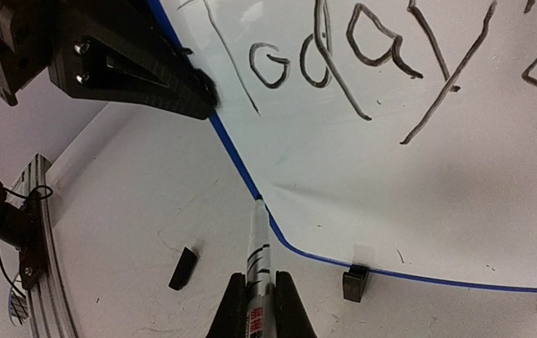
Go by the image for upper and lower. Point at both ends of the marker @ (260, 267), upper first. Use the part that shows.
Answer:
(260, 197) and (259, 337)
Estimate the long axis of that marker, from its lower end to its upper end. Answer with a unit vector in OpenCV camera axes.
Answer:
x=-0.02, y=-0.41, z=0.91
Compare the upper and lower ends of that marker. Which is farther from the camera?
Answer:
Upper.
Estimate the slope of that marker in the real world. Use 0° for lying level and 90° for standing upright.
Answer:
31°.
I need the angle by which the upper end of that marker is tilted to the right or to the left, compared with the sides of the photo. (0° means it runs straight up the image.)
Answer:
0°.
